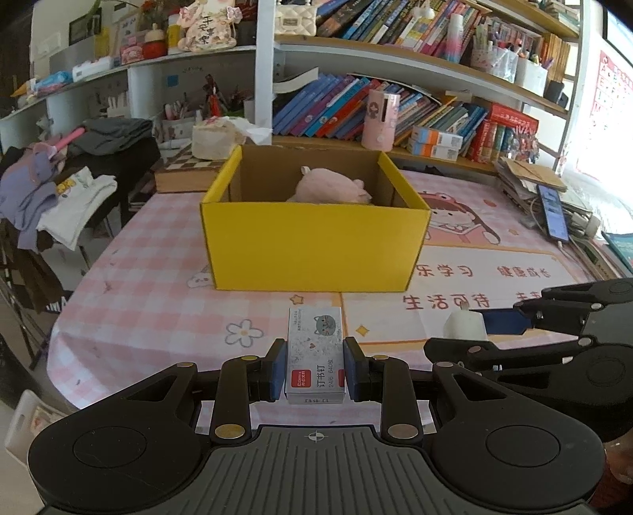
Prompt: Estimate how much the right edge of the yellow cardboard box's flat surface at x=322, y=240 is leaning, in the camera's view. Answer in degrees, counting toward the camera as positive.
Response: -5

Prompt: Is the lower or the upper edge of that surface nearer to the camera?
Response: the upper edge

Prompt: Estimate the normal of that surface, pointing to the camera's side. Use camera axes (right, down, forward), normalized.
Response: (0.06, 0.61, -0.79)

